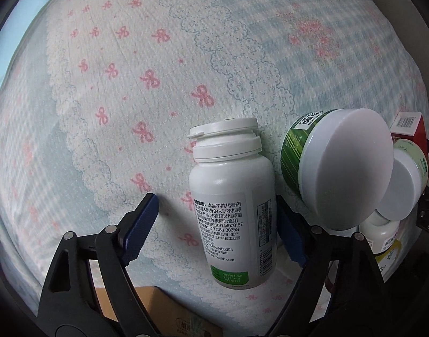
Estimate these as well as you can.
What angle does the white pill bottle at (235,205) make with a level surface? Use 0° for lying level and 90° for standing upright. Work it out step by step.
Ends: lower (244,289); upper (223,119)
Axis, upper to lower (right, down, forward): x=0.15, y=0.98, z=0.11
Up: x=-0.03, y=0.25, z=-0.97
Result: 7°
